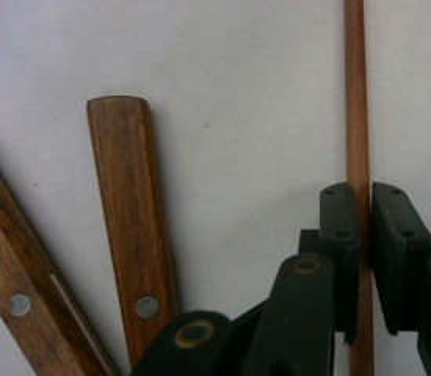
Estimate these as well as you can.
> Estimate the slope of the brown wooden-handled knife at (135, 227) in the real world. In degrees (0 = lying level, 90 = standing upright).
0 deg
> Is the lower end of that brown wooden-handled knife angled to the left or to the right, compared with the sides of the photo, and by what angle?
10 deg to the right
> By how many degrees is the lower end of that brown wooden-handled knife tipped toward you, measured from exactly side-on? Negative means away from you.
3
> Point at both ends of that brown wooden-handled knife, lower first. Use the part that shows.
(158, 357) and (112, 97)
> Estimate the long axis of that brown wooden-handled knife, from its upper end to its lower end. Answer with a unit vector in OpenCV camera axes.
[0.18, 0.98, -0.11]
